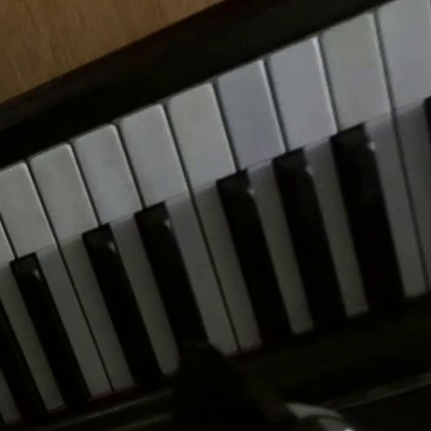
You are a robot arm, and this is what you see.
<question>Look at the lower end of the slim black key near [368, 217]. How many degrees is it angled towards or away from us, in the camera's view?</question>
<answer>22° away from us</answer>
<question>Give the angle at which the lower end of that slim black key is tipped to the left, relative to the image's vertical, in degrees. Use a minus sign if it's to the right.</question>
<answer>-11</answer>
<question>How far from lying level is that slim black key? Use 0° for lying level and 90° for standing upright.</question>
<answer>1°</answer>
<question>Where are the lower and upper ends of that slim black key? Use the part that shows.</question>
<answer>[386, 307] and [350, 128]</answer>
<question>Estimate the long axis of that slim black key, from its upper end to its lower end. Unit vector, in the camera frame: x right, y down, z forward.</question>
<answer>[0.25, 0.91, 0.32]</answer>
